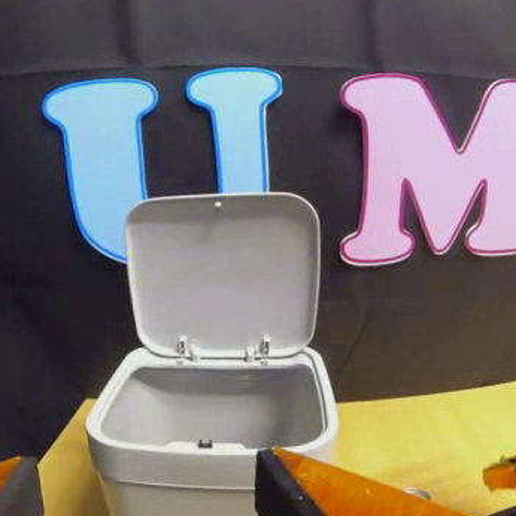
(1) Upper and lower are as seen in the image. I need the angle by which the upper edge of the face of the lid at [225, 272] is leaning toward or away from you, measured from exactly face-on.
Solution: 25° toward
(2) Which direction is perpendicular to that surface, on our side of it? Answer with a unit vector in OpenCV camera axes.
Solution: x=0.04, y=0.39, z=-0.92
